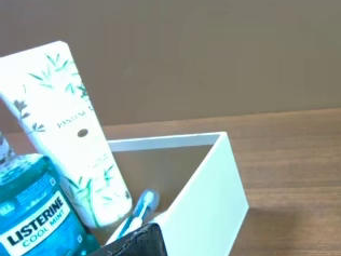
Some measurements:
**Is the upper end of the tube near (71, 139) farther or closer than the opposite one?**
closer

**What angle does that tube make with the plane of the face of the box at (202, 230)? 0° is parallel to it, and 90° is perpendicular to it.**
6°

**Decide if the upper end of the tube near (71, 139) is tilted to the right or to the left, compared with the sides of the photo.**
to the left

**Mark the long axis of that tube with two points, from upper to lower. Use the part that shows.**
(25, 47) and (112, 223)

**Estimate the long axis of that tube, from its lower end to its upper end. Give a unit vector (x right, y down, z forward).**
[-0.32, -0.91, -0.25]

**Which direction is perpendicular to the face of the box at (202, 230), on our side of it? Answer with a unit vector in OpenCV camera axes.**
[0.85, -0.05, -0.52]

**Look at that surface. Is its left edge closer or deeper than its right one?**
closer

